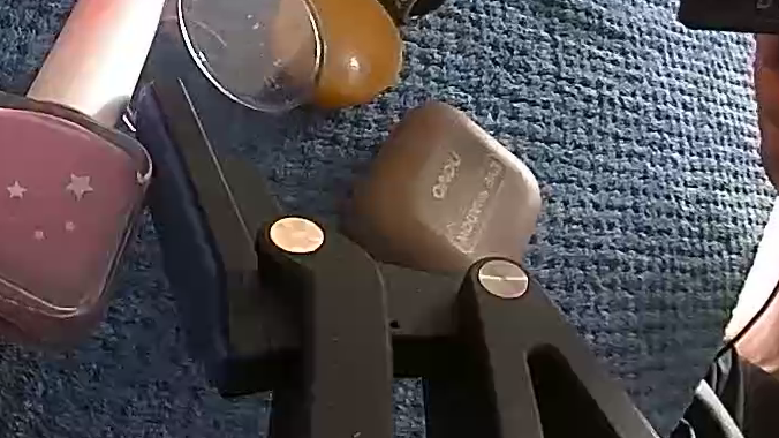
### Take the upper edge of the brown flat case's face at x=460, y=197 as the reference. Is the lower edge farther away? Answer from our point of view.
no

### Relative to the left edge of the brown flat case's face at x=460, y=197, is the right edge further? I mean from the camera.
yes

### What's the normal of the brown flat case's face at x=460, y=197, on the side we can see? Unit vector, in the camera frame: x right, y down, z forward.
[0.52, -0.36, -0.78]

